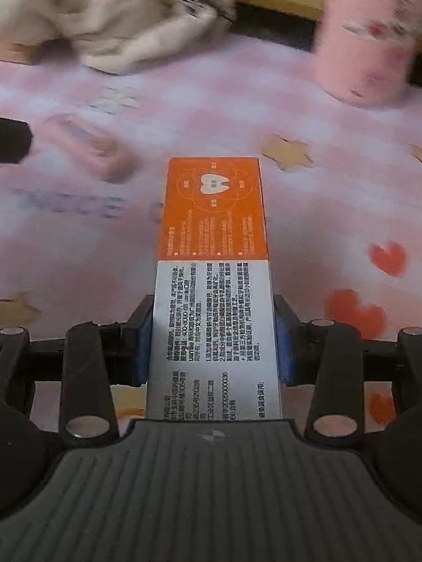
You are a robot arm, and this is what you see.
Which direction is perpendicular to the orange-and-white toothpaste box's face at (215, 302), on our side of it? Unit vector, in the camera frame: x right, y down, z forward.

[-0.01, -0.53, -0.85]

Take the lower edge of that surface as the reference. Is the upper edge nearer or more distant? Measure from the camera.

more distant

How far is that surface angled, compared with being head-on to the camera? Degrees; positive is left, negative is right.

0

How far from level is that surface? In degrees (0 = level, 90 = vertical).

3 degrees

